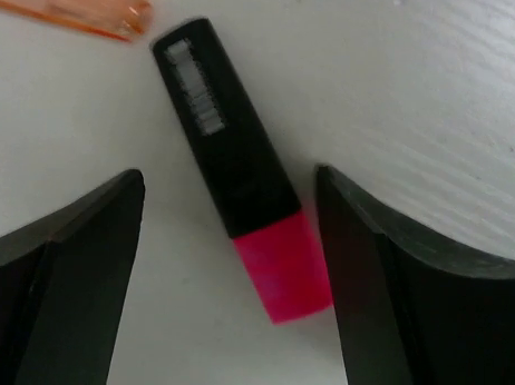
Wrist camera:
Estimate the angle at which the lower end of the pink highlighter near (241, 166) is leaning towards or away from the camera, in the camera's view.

0°

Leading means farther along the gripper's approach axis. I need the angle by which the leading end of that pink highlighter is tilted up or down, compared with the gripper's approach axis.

Up by 34°

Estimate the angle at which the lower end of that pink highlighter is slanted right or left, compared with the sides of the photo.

Right by 24°

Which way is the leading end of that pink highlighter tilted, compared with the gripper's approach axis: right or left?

Left

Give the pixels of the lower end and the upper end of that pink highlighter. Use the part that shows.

(308, 316) and (179, 25)

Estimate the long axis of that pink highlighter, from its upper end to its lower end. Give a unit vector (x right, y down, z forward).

[0.41, 0.91, 0.06]

